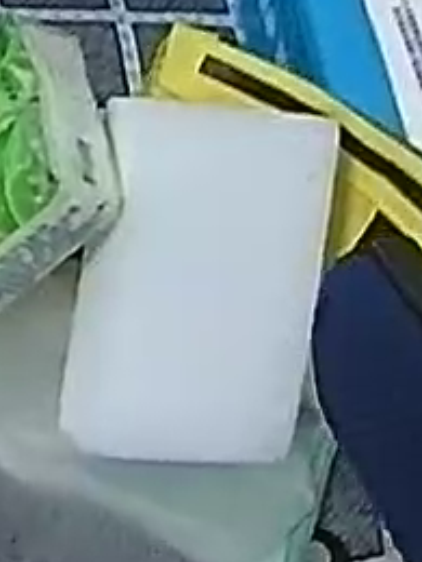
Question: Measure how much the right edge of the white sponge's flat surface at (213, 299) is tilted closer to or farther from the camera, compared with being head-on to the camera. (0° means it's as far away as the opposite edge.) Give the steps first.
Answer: Normal (right, down, forward): x=0.31, y=0.07, z=-0.95
Result: Farther from the camera by 18 degrees.

